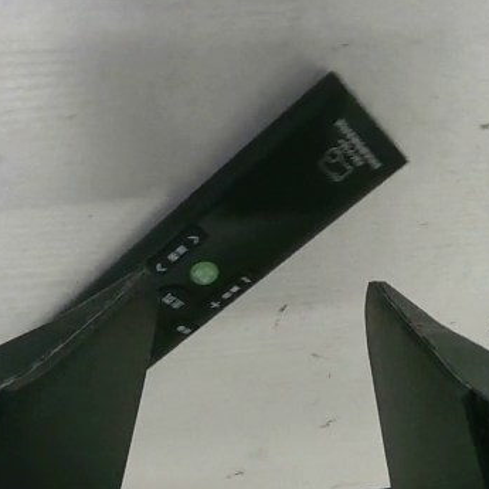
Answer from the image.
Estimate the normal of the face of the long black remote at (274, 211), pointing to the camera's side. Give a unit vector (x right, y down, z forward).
(0.11, 0.56, -0.82)
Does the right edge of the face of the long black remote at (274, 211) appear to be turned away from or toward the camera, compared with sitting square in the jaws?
Away
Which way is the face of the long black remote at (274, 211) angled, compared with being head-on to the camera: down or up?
Down
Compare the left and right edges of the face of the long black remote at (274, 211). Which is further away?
Right
